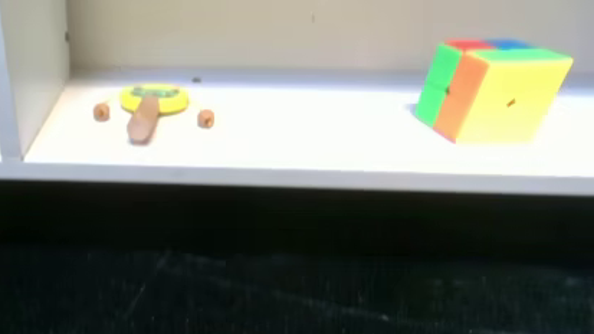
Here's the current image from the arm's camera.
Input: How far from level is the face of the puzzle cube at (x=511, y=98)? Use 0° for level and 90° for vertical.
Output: 86°
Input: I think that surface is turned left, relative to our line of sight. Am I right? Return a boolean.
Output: false
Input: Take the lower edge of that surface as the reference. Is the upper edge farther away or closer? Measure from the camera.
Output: closer
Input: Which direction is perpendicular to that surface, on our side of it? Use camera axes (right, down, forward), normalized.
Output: [0.28, 0.51, -0.81]
